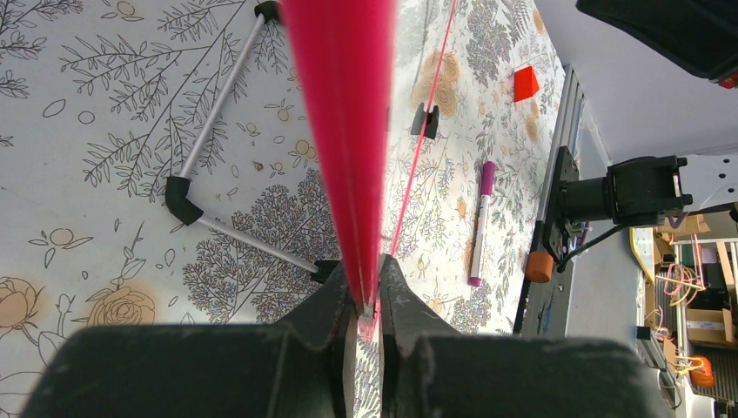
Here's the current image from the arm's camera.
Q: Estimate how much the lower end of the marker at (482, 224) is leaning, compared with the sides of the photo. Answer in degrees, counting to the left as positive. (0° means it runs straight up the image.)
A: 7
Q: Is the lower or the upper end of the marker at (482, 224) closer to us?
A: lower
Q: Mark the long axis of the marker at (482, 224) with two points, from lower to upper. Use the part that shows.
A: (473, 286) and (490, 162)
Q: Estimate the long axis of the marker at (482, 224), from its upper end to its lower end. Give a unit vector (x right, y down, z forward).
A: x=-0.23, y=0.90, z=-0.37
